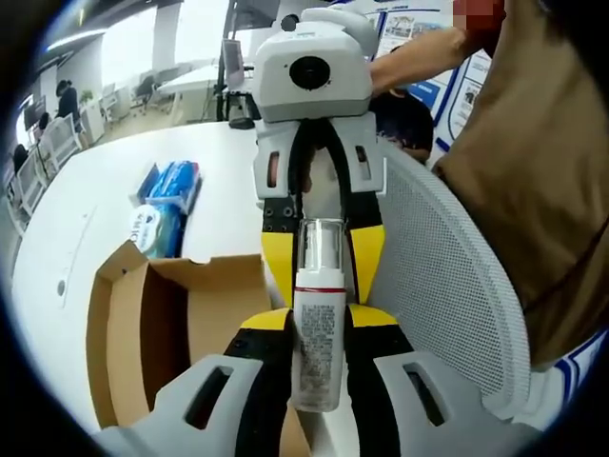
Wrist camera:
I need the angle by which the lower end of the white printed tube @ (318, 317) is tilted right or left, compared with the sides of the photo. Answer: 2 deg left
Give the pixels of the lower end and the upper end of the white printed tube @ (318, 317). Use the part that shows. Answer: (314, 411) and (321, 219)
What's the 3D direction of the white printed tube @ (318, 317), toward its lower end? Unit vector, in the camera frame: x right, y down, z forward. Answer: x=-0.05, y=0.96, z=-0.29
